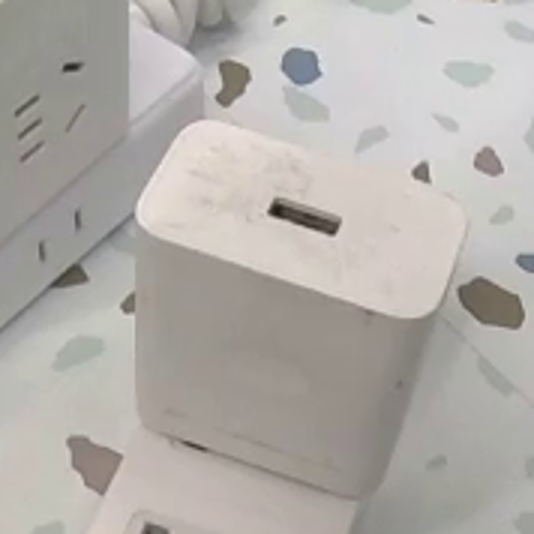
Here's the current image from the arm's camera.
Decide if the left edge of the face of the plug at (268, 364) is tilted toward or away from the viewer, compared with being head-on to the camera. Away.
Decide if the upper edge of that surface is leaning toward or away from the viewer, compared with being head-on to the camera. Toward.
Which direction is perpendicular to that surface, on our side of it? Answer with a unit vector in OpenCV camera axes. (-0.33, 0.65, -0.69)
